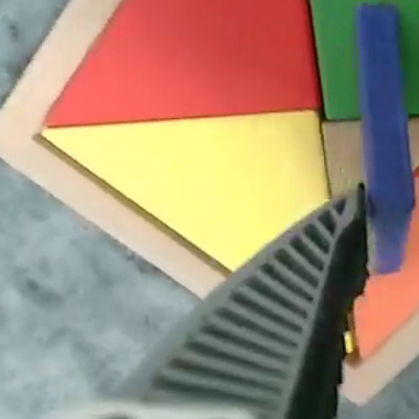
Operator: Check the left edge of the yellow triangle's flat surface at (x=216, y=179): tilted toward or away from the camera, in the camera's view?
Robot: away from the camera
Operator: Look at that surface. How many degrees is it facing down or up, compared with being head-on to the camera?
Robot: down by 26 degrees
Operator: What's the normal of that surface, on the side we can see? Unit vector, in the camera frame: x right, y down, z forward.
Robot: [-0.32, 0.45, -0.83]
